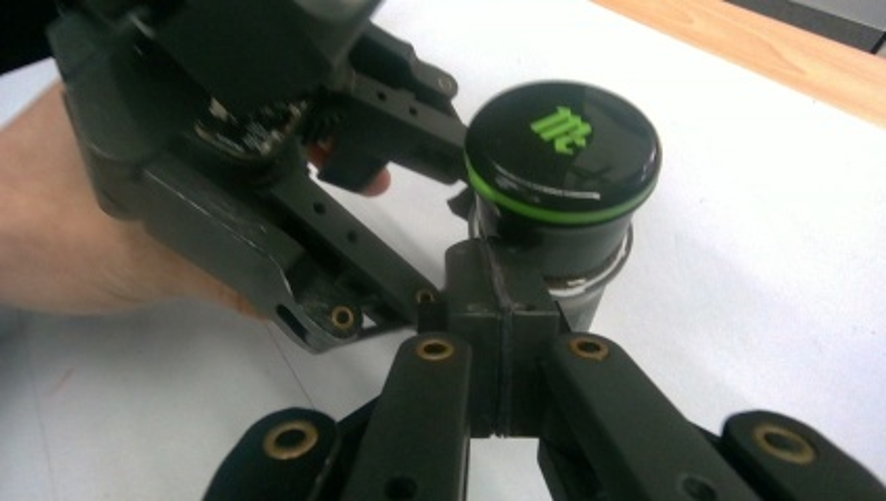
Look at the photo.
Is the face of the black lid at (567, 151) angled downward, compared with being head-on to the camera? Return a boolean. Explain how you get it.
Normal (right, down, forward): [-0.05, -0.56, -0.83]
Result: False
